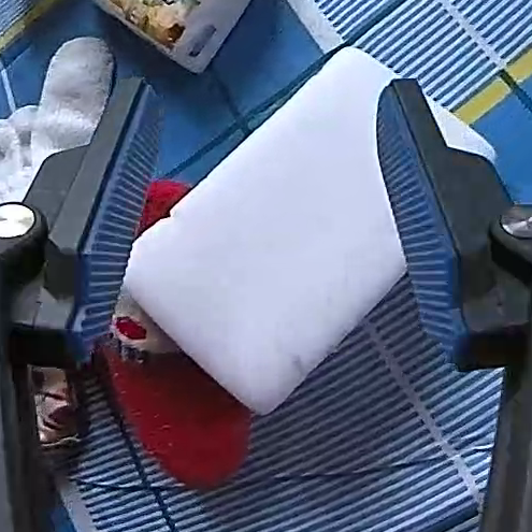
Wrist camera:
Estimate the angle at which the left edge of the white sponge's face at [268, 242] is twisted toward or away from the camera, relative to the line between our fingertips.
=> 0°
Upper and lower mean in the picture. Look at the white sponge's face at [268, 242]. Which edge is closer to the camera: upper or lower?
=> the lower edge
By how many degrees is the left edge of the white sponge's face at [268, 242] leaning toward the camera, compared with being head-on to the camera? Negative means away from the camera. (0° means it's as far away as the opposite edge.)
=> 0
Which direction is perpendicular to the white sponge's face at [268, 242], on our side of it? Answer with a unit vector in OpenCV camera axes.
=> x=0.00, y=-0.15, z=-0.99
